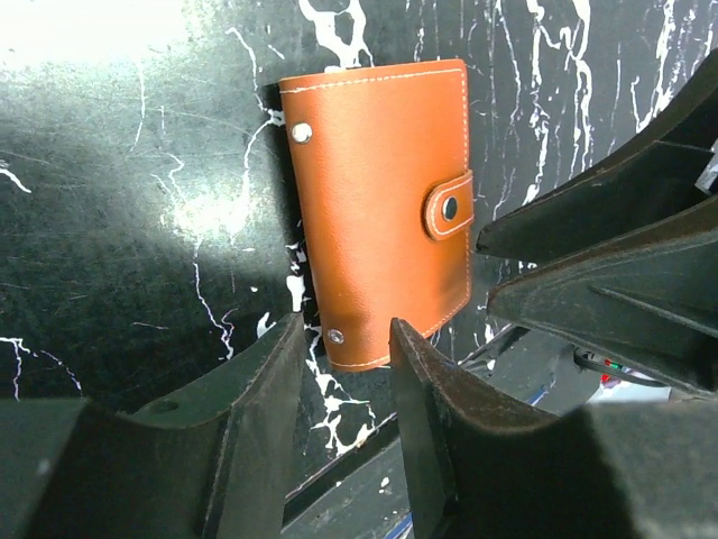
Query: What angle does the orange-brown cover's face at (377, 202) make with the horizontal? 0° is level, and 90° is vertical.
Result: 6 deg.
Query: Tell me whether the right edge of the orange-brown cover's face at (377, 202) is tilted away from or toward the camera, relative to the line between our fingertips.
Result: Away.
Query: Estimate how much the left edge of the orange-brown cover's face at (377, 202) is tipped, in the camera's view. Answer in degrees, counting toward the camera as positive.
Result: 38
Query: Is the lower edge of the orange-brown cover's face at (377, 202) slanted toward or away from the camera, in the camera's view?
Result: Away.
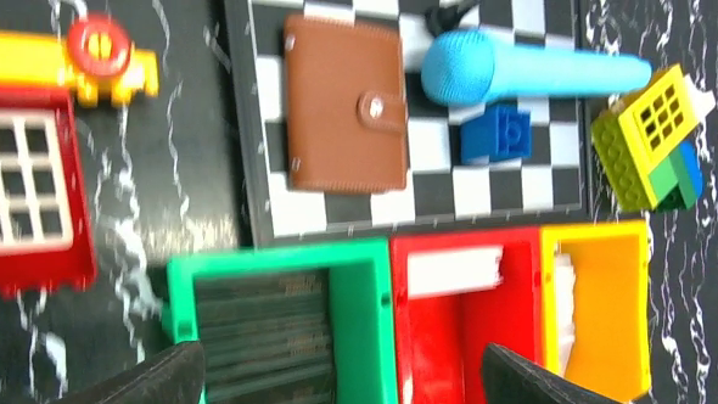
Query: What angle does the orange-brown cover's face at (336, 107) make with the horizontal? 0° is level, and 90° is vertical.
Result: 2 deg.
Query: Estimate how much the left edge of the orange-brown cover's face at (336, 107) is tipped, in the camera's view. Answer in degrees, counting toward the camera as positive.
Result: 24
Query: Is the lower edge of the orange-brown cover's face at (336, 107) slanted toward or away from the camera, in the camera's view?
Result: Toward.
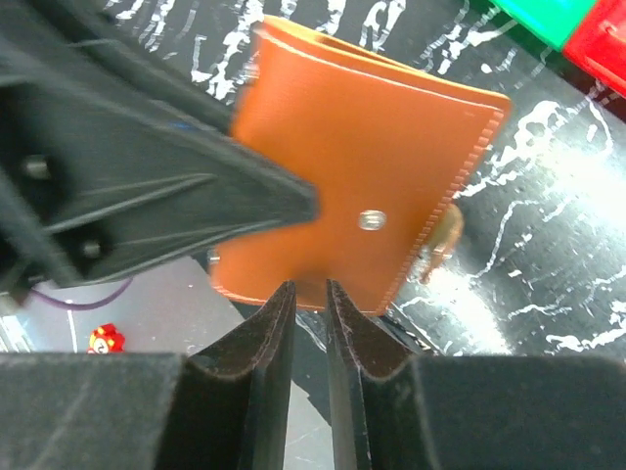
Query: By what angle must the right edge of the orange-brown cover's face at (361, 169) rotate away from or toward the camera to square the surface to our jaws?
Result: Turn it toward the camera by 4 deg.
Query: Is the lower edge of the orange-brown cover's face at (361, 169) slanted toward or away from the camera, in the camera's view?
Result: Away.
